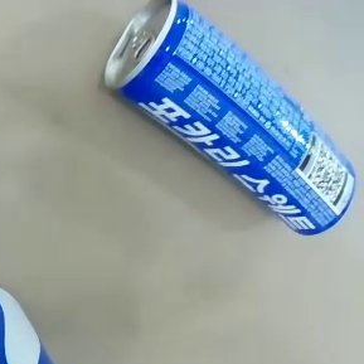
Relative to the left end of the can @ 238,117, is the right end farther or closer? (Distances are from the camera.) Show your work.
Ends: right 338,220; left 124,30
Axis, left to right (right, down, forward): x=0.72, y=0.51, z=0.47
Result: farther

